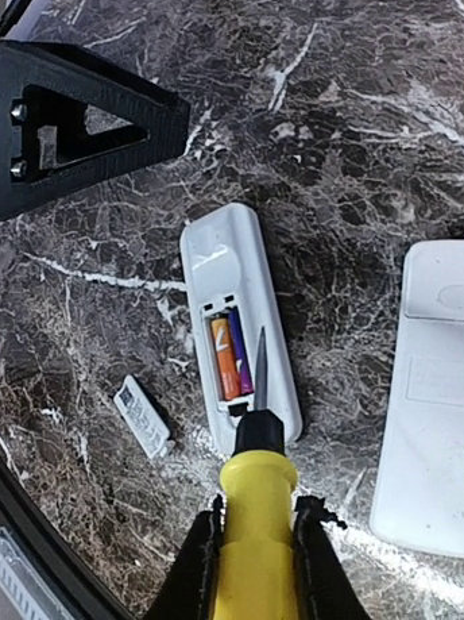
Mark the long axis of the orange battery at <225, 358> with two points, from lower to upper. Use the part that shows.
<233, 399> and <218, 318>
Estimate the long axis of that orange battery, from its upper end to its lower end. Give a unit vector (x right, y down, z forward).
x=0.19, y=0.94, z=-0.27
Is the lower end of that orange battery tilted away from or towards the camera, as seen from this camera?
towards the camera
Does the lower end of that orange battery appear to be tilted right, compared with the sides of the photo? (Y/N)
Y
